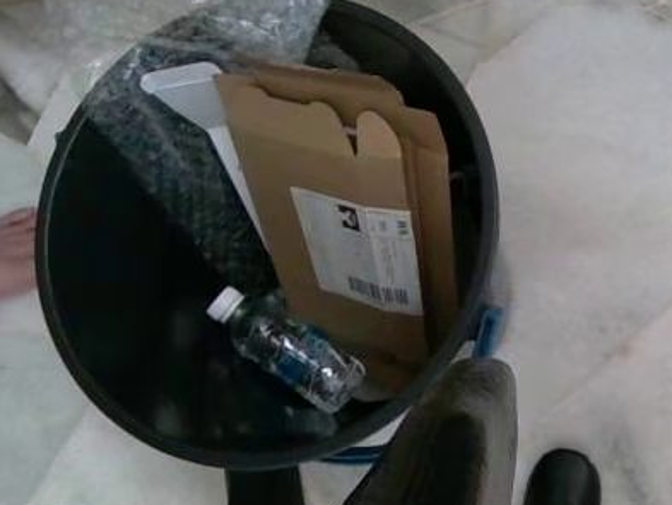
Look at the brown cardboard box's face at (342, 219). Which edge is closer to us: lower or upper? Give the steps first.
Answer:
Normal (right, down, forward): (-0.49, 0.60, -0.63)
Result: the upper edge
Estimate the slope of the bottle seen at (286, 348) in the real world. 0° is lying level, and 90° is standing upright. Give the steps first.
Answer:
Ends: right (350, 397); left (218, 295)
Axis, left to right (right, down, forward): (0.71, 0.53, -0.46)
Up: (-0.34, -0.17, -0.92)
Result: 5°
